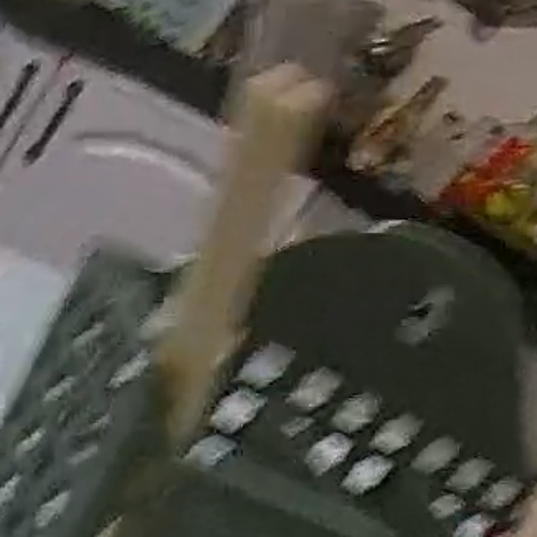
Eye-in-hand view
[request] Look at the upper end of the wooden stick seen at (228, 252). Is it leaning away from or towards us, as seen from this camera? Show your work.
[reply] Ends: upper (296, 65); lower (165, 443)
Axis, lower to upper (right, down, forward): (0.28, -0.77, -0.58)
Result: towards us
